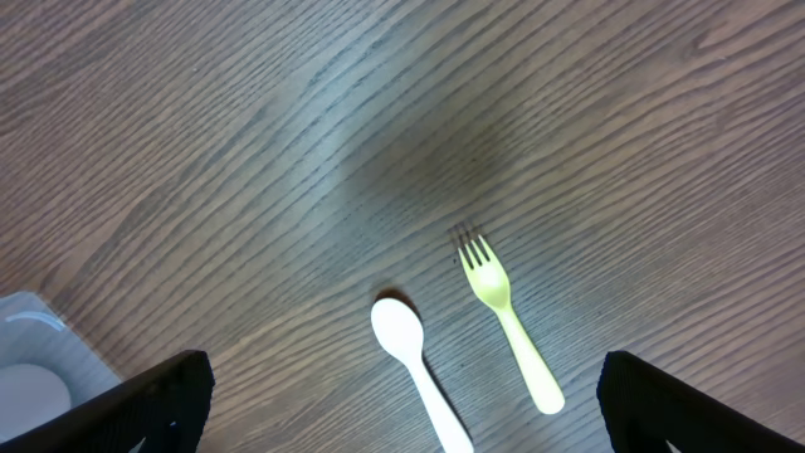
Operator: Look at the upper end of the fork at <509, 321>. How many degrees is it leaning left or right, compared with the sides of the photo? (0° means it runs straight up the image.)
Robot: left by 27°
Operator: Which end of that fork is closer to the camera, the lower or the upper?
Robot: upper
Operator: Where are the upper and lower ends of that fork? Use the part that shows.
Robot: <468, 240> and <555, 413>
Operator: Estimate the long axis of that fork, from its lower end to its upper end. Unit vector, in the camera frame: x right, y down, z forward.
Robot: x=-0.47, y=-0.85, z=-0.24
